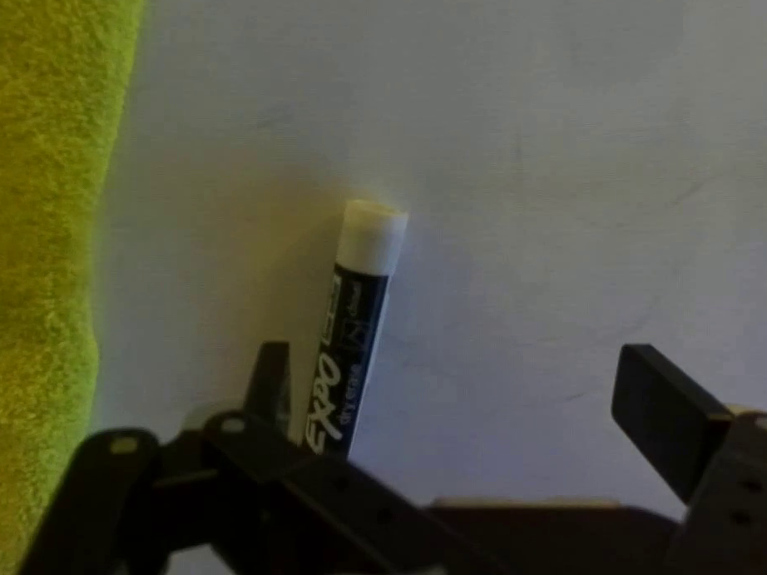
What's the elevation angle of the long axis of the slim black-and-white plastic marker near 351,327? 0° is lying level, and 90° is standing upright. 2 deg
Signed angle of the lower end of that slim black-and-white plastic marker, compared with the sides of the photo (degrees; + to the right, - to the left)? -14
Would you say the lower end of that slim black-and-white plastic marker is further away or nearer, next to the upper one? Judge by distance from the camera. further away
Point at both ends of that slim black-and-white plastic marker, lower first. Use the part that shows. 320,453 and 381,204
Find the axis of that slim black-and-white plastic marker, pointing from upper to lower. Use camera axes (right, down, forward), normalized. [-0.24, 0.93, 0.26]
